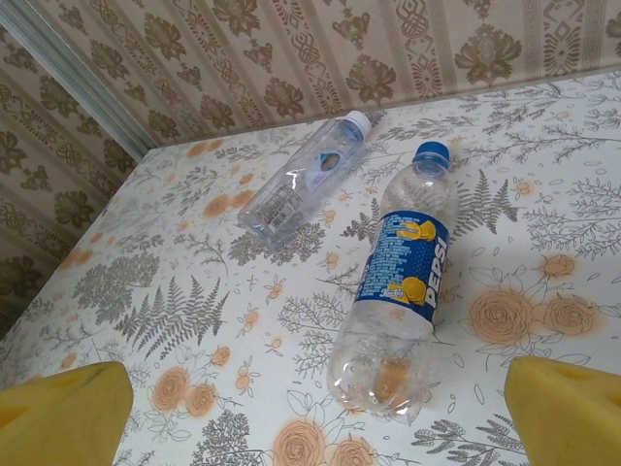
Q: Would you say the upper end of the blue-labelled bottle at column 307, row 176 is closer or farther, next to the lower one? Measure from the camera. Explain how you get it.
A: Ends: upper column 362, row 113; lower column 254, row 238
Axis, lower to upper (right, down, forward): [0.57, -0.72, 0.39]
Result: farther
